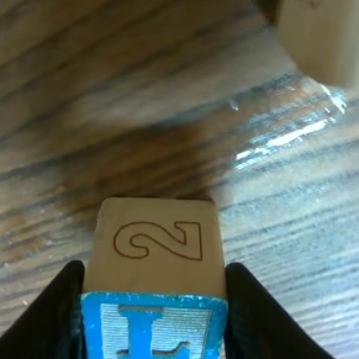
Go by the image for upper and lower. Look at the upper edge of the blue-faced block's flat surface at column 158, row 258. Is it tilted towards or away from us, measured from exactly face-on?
Away
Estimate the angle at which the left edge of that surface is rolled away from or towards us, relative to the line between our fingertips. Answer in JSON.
{"direction": "towards", "degrees": 2}
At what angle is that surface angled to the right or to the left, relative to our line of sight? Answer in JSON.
{"direction": "right", "degrees": 2}
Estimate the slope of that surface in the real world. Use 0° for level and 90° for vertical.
90°
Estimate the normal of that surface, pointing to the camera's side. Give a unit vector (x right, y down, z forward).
(0.06, -0.81, -0.58)
